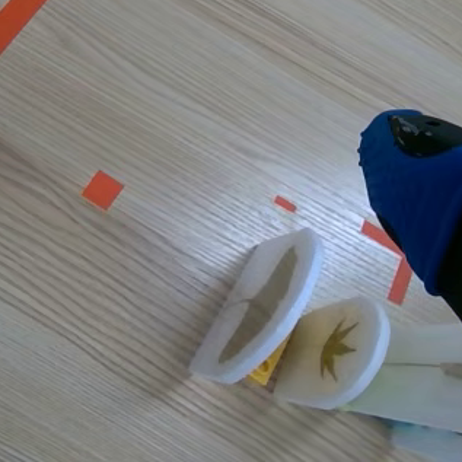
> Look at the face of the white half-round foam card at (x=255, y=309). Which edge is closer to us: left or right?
Right
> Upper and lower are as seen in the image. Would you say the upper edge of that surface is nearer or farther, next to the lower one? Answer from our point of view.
Farther
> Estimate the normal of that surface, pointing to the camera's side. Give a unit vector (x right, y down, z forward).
(-0.79, -0.58, -0.20)
